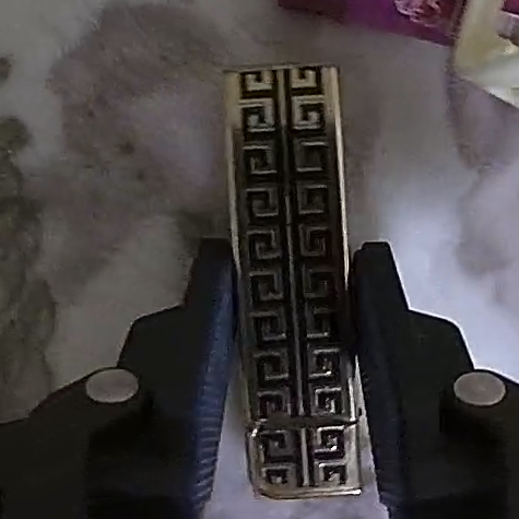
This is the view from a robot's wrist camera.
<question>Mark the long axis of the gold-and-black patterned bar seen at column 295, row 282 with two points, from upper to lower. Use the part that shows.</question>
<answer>column 283, row 66 and column 307, row 497</answer>
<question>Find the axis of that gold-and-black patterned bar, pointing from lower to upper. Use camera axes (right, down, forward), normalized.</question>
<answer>[-0.05, -0.99, -0.09]</answer>
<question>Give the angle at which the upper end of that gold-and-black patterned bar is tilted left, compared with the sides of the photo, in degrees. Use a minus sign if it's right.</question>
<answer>3</answer>
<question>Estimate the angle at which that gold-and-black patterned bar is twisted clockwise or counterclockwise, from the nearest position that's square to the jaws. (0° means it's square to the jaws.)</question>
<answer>4° counterclockwise.</answer>
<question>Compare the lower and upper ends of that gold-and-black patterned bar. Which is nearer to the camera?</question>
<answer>Upper.</answer>
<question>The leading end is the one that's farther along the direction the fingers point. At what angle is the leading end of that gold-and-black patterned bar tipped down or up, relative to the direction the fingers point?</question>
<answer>65° up.</answer>
